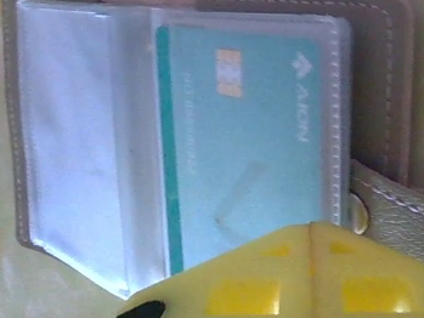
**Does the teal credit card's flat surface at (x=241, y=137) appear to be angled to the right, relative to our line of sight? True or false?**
False.

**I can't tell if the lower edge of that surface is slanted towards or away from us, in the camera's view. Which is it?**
Away.

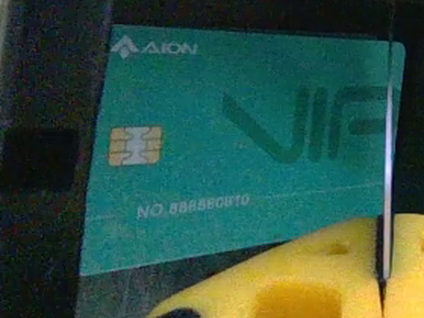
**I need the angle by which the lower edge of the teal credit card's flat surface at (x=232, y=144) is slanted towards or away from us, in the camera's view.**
Away by 18°.

